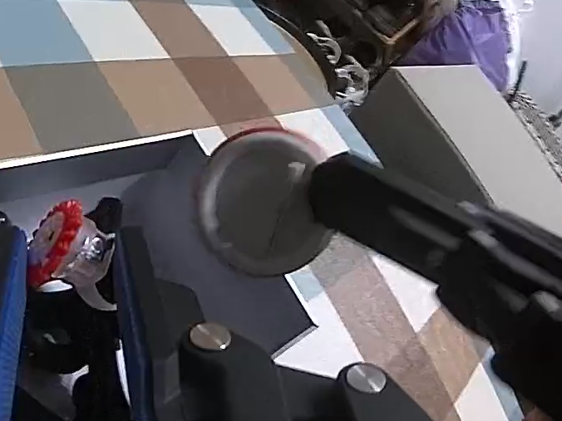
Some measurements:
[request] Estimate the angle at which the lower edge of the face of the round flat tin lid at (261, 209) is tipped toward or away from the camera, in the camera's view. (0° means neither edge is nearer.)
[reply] 14° away
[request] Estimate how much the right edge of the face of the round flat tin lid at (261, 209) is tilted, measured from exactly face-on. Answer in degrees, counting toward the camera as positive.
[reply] 5
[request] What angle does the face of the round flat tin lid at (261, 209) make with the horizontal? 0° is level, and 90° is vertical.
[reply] 65°
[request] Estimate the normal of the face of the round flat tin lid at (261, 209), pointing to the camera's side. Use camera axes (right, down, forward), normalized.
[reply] x=-0.05, y=0.25, z=-0.97
